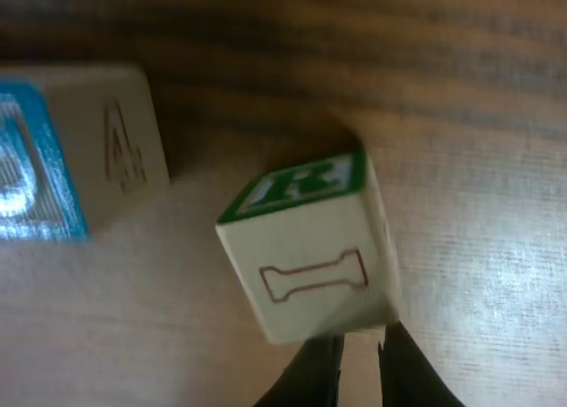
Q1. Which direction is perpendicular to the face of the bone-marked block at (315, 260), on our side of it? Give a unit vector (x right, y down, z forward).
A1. x=-0.21, y=0.36, z=-0.91

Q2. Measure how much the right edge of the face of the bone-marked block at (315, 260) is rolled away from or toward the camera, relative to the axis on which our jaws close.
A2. Toward by 1 deg.

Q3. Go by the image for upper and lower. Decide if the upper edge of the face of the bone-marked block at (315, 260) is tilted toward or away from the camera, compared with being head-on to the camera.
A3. Toward.

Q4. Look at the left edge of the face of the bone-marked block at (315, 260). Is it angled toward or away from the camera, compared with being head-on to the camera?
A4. Away.

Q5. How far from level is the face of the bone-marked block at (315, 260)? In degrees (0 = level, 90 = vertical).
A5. 3 deg.

